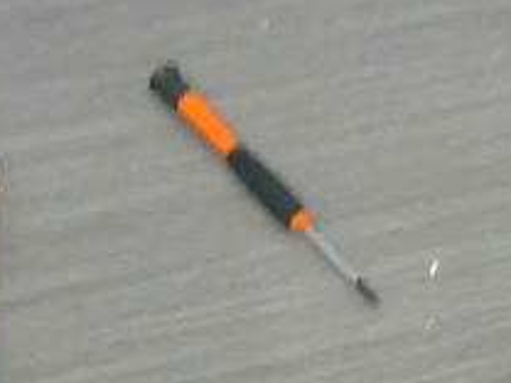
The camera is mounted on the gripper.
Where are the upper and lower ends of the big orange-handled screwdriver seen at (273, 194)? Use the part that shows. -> (156, 71) and (377, 302)
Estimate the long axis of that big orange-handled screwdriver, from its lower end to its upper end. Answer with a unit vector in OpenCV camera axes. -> [-0.63, -0.65, 0.42]
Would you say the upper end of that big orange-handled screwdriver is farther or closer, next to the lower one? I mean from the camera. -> farther
